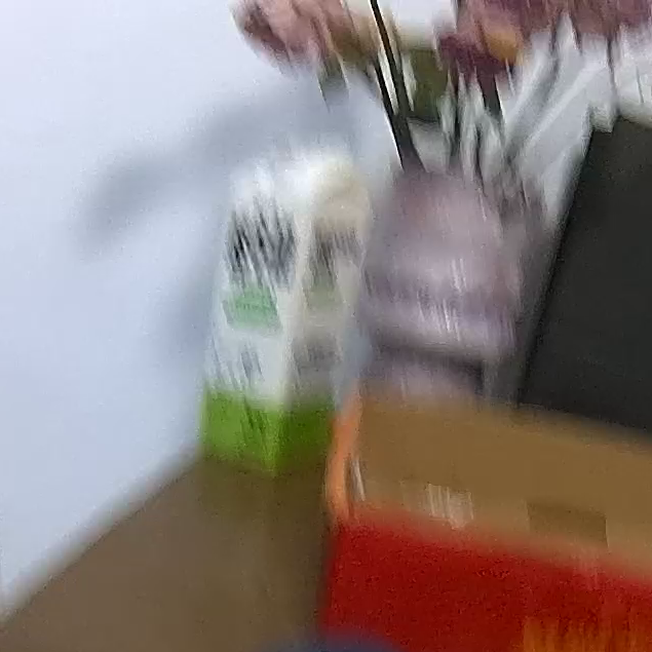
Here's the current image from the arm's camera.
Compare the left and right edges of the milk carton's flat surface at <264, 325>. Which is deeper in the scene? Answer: Left.
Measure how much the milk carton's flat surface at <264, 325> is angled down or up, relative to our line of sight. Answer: 3 deg down.
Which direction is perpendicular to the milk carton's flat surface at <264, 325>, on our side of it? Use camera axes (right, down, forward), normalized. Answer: x=-0.55, y=0.03, z=-0.84
